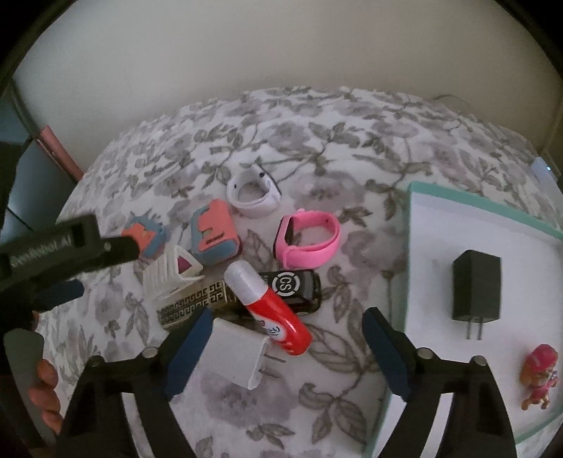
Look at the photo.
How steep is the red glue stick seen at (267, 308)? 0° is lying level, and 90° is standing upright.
36°.
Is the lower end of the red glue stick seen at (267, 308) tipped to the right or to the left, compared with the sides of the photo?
Right.
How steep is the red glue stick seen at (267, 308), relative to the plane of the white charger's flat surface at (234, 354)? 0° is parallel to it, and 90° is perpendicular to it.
35°.
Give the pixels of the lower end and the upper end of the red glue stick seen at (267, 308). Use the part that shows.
(304, 351) and (231, 263)
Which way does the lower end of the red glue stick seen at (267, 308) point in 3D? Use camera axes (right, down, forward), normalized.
[0.59, 0.81, 0.06]
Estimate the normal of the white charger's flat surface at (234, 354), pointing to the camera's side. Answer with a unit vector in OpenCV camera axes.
[-0.17, -0.52, -0.84]
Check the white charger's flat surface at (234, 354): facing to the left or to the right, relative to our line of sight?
Left.
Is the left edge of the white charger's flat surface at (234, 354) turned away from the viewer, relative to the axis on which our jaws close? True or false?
True.
